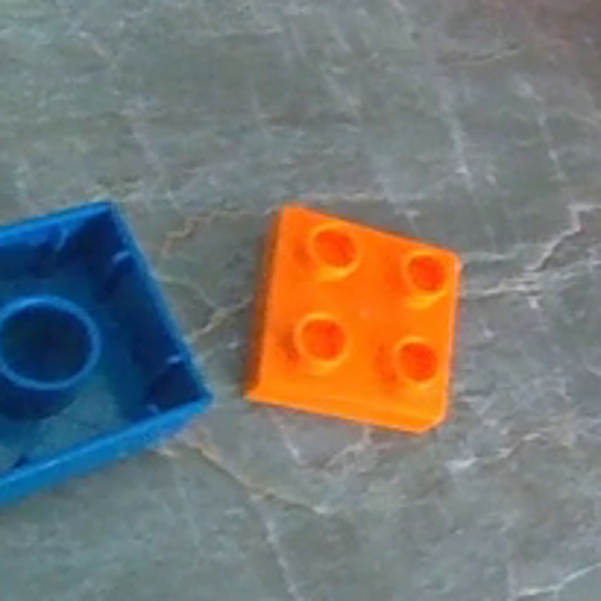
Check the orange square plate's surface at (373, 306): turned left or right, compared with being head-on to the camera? right
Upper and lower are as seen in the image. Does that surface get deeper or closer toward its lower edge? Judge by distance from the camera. closer
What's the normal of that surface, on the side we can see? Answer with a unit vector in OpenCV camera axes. (0.25, -0.30, -0.92)
